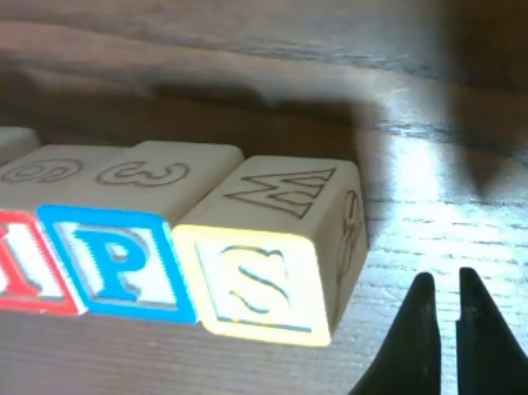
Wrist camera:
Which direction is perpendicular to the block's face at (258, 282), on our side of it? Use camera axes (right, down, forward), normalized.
x=-0.43, y=0.51, z=-0.75
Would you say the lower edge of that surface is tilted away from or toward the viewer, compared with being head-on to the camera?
away
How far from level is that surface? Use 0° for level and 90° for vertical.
2°
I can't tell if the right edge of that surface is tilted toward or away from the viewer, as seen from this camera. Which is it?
toward
